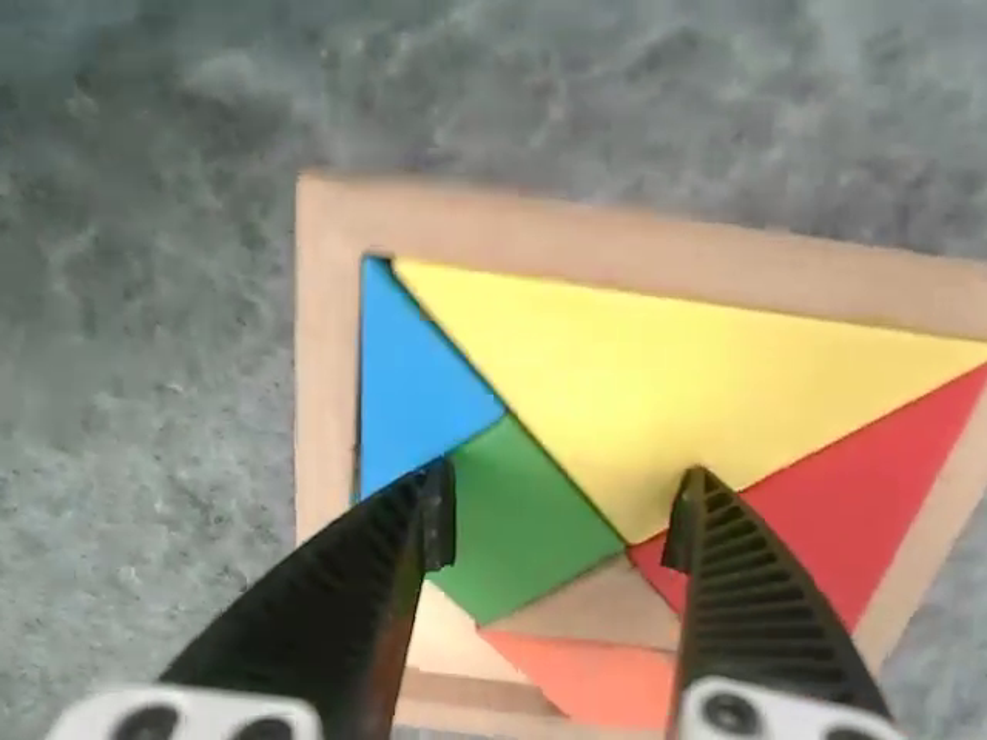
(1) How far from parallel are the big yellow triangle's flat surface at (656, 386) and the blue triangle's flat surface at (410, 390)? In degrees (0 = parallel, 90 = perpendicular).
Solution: 3 degrees
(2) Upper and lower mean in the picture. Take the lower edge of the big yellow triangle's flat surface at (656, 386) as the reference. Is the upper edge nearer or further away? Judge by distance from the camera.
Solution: nearer
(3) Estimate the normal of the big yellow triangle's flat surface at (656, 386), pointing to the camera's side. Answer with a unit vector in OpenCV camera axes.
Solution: [-0.03, 0.50, -0.87]
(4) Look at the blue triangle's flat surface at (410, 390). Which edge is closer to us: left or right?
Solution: right
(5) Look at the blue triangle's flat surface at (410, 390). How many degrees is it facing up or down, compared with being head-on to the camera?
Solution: down by 32 degrees
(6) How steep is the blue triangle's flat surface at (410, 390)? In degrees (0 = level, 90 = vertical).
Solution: 5 degrees
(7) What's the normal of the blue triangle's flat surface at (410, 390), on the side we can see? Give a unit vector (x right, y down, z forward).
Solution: [-0.08, 0.49, -0.87]
